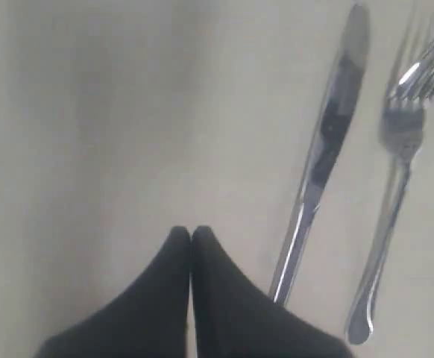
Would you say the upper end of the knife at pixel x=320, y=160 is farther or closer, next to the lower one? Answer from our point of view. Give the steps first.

Ends: upper x=369, y=5; lower x=276, y=302
Axis, lower to upper (right, down, forward): [0.20, -0.91, -0.36]
Result: Closer

